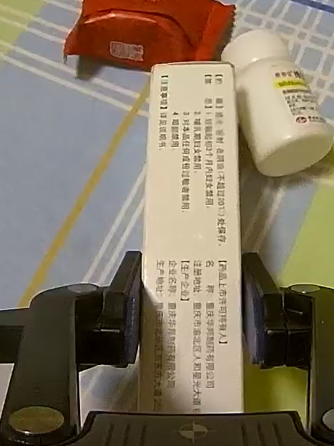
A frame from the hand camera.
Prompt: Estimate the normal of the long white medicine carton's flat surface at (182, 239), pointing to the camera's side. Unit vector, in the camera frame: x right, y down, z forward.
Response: [-0.10, -0.29, -0.95]

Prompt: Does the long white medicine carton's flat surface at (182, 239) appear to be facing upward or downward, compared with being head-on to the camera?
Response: Up

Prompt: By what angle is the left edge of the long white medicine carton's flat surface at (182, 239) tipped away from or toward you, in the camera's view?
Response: Away by 4°

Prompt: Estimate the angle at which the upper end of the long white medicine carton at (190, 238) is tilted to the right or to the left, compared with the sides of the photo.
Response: Right by 1°

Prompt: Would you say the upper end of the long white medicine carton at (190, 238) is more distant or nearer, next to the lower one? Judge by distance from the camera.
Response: More distant

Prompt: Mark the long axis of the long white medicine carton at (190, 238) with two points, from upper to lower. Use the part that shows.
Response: (192, 61) and (188, 413)

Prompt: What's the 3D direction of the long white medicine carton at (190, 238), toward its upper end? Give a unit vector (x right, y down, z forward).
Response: [0.03, -0.96, 0.29]

